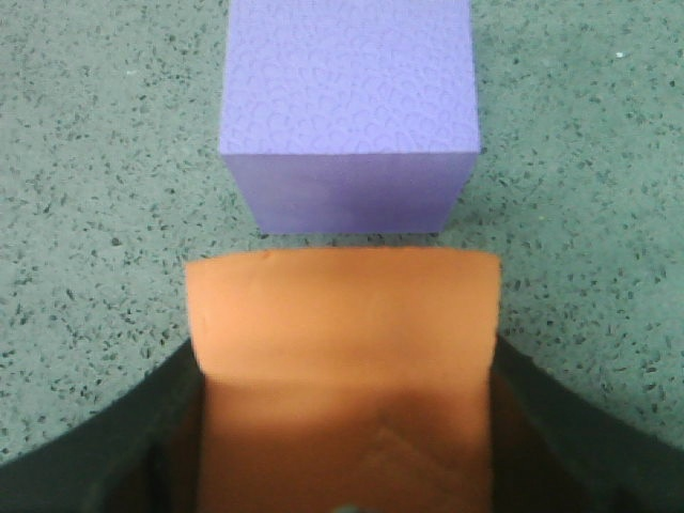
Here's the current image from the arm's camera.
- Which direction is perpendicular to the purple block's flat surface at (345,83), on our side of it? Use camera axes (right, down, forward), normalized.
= [-0.04, -0.28, -0.96]
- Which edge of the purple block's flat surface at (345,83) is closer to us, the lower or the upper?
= lower
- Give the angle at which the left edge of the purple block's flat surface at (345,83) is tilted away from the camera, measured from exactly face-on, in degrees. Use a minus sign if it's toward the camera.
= 2
